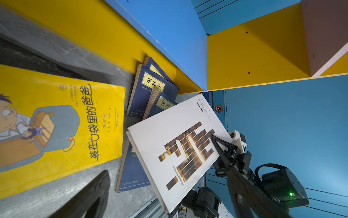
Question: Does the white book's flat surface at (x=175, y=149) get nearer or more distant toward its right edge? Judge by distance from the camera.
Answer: more distant

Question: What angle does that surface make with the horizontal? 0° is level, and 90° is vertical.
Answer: 37 degrees

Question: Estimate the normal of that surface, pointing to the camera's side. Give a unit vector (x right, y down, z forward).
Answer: x=0.46, y=-0.45, z=-0.76

